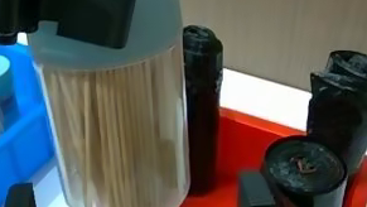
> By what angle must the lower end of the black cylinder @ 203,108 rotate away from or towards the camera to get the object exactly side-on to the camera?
Turn it 39° towards the camera
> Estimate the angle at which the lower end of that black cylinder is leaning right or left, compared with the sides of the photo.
0°
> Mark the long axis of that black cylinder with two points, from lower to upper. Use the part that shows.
202,195 and 203,25
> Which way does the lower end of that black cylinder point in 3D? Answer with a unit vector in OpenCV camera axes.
x=0.01, y=0.80, z=0.60
